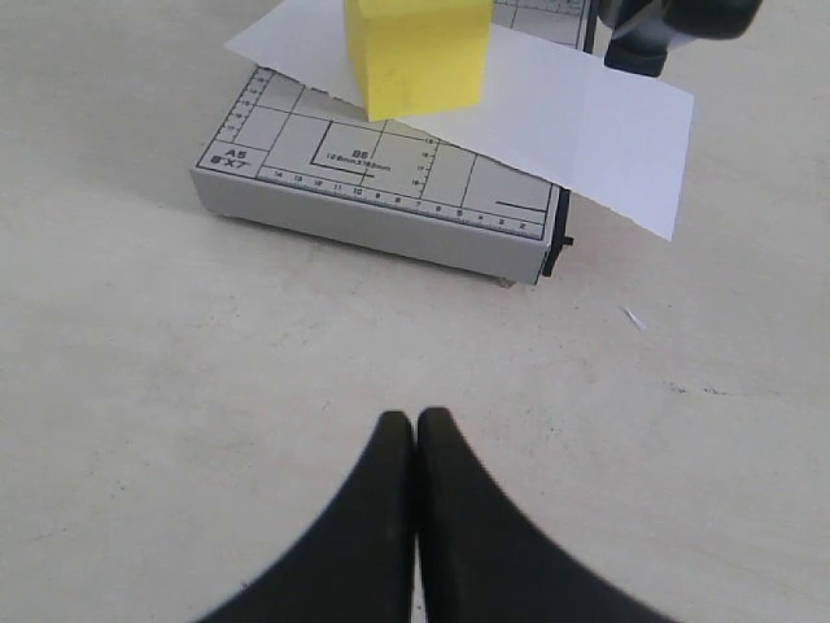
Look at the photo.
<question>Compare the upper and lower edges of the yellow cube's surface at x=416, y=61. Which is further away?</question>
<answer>Lower.</answer>
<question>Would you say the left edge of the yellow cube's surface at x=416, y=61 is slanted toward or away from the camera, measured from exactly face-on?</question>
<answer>Toward.</answer>
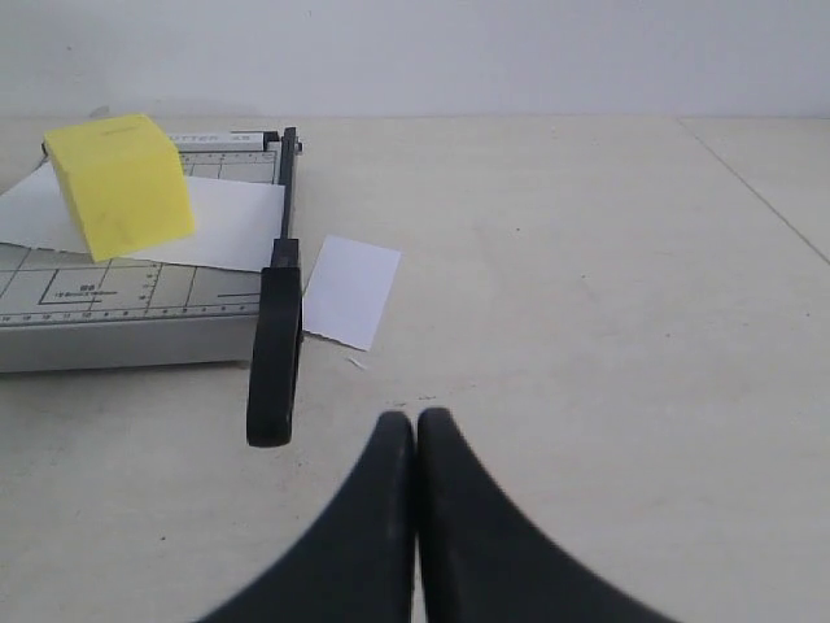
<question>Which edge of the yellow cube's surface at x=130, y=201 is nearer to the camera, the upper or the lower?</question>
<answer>Upper.</answer>
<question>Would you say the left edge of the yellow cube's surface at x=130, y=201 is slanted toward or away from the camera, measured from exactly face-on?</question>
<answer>Toward.</answer>
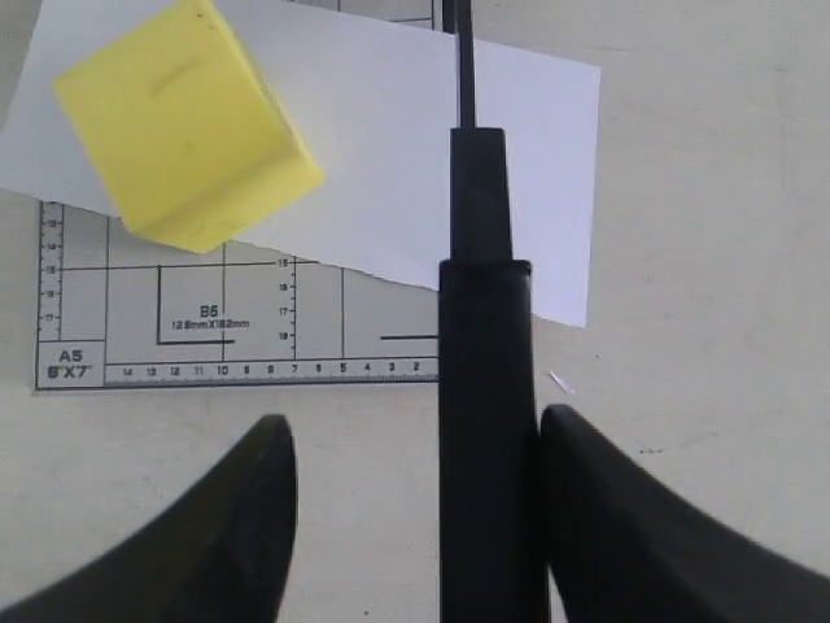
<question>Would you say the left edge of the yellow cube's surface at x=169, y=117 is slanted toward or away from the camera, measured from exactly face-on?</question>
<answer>Away.</answer>
